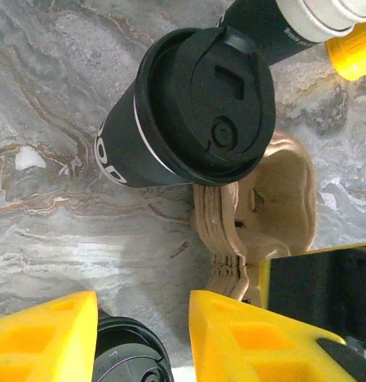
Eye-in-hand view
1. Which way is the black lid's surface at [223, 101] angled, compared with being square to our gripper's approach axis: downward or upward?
up
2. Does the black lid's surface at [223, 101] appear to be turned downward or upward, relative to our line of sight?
up
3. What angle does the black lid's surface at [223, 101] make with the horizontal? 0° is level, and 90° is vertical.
1 degree
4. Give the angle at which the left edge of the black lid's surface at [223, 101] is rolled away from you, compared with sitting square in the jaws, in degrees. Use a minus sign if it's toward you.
-29
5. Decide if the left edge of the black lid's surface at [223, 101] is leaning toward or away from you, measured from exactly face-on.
toward
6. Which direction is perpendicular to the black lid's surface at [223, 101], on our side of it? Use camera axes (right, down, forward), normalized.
x=0.59, y=-0.11, z=-0.80
